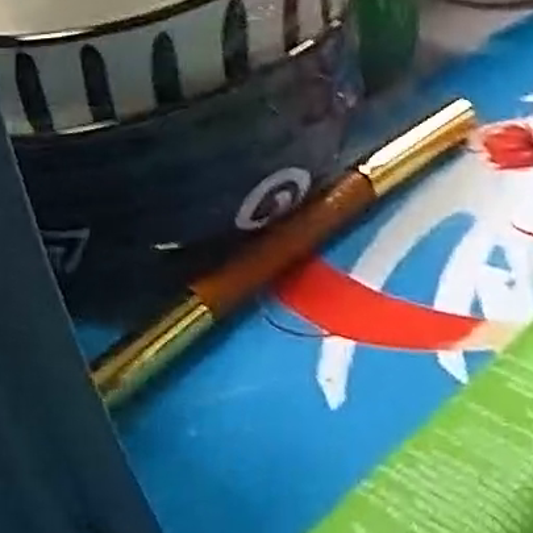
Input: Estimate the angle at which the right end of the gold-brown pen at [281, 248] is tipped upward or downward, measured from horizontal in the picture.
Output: Up by 37 degrees.
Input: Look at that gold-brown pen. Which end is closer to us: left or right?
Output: Left.
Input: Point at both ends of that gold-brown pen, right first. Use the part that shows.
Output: [475, 112] and [99, 396]
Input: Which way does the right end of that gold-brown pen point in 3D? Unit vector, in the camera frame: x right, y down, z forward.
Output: (0.72, -0.51, 0.47)
